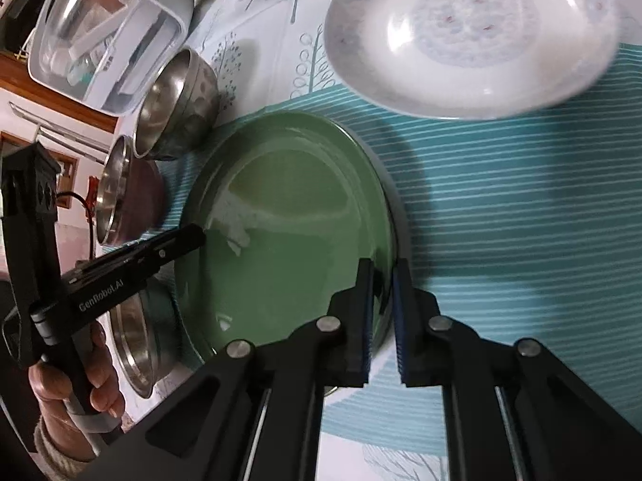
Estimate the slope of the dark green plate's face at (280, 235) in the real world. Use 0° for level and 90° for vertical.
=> 2°
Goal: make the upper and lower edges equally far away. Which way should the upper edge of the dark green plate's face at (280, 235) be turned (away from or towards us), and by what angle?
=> turn it towards us by 3°
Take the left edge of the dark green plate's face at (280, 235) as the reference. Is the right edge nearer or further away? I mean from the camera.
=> nearer
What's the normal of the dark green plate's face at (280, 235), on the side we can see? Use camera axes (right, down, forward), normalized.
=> [-0.57, -0.01, -0.82]
